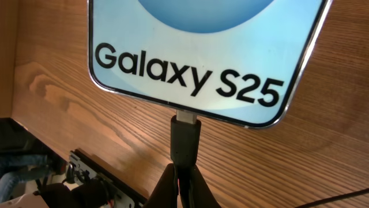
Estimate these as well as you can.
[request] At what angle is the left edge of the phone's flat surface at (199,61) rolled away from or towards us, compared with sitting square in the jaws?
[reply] away from us by 13 degrees
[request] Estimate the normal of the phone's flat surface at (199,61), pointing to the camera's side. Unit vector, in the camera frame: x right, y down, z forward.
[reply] x=-0.22, y=0.26, z=-0.94
